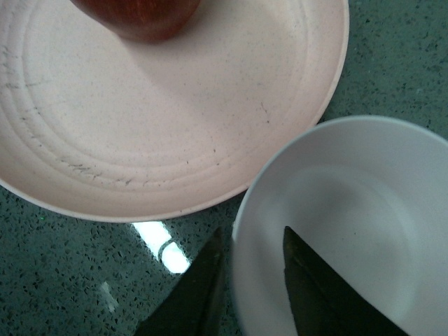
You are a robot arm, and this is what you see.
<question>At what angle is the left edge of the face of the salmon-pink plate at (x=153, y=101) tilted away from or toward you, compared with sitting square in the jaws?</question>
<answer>away by 1°</answer>
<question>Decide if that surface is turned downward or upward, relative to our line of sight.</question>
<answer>up</answer>
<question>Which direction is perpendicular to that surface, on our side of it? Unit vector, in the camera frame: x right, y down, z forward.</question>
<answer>(-0.01, -0.23, -0.97)</answer>
